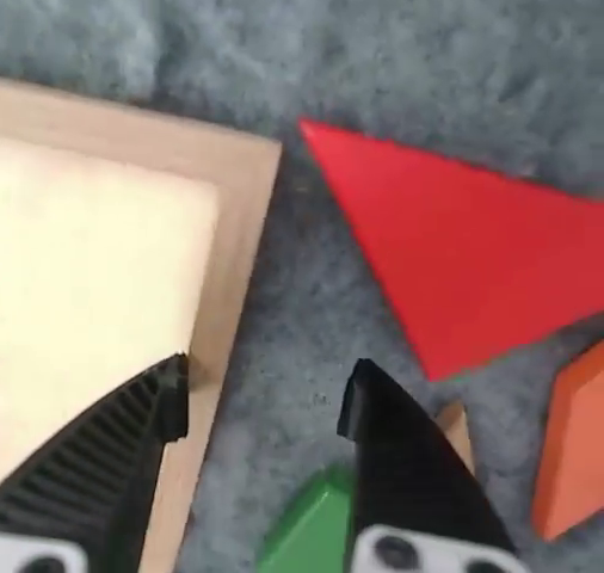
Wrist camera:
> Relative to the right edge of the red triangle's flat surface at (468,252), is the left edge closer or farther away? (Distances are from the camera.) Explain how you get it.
Normal (right, down, forward): x=0.12, y=0.38, z=-0.92
Result: Closer
